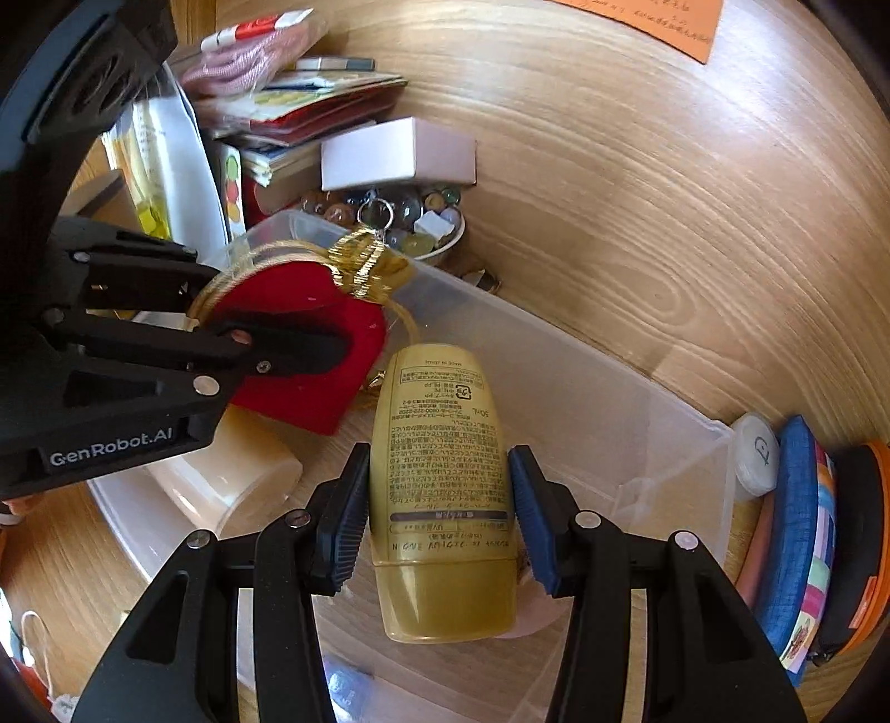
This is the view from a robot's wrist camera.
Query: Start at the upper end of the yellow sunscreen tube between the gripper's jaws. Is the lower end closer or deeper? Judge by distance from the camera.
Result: closer
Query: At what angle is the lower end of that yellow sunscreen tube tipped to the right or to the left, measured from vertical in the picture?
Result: to the right by 5°
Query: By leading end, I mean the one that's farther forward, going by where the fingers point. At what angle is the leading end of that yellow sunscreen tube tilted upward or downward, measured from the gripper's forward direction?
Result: upward by 40°
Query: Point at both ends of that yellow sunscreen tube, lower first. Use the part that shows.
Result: <454, 641> and <427, 344>
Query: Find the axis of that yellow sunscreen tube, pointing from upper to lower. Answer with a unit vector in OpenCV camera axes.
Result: x=0.09, y=0.80, z=-0.59
